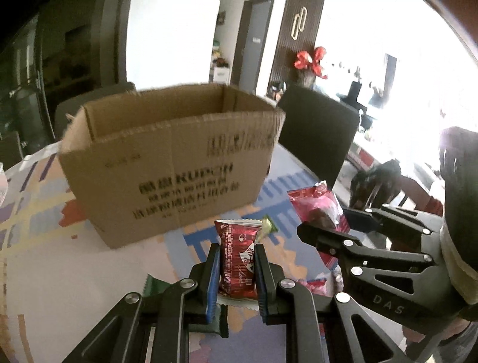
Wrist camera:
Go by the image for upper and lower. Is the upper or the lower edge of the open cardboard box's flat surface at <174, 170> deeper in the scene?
lower

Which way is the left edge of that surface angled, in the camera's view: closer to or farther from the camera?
closer

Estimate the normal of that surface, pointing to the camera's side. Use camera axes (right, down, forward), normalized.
[0.49, 0.64, -0.59]

